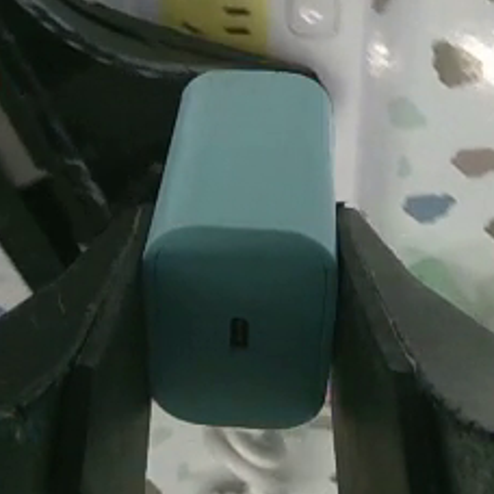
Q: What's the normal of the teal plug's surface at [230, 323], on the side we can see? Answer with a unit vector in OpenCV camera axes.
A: x=-0.07, y=0.56, z=-0.83
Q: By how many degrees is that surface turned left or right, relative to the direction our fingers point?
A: 4 degrees left
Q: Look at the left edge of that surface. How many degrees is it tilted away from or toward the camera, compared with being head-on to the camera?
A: 6 degrees away
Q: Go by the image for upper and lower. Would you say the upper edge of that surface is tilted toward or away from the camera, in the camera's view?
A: toward
